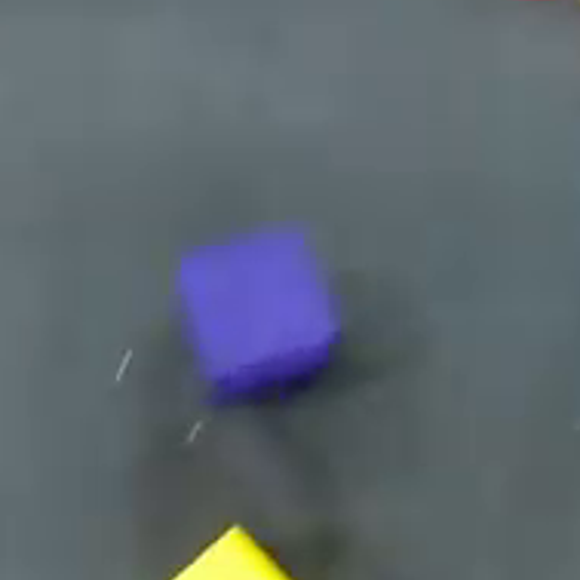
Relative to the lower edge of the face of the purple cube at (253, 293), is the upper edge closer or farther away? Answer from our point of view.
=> Farther away
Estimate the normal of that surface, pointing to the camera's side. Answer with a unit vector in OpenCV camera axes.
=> (0.09, -0.45, -0.89)
